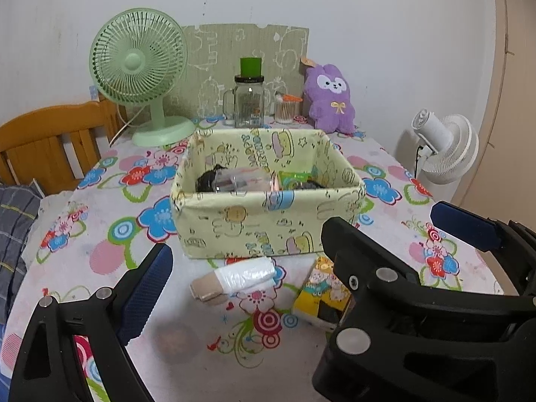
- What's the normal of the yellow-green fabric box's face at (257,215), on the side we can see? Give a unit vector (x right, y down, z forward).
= x=0.16, y=0.65, z=-0.74
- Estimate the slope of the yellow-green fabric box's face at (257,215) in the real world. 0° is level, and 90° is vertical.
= 89 deg.
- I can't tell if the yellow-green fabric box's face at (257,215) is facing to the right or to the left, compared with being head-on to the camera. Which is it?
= Right.
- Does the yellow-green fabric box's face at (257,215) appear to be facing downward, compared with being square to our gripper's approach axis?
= Yep.
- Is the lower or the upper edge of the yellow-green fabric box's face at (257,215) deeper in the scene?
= Lower.
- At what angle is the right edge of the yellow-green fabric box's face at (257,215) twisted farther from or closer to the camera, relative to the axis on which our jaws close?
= Farther by 7 deg.
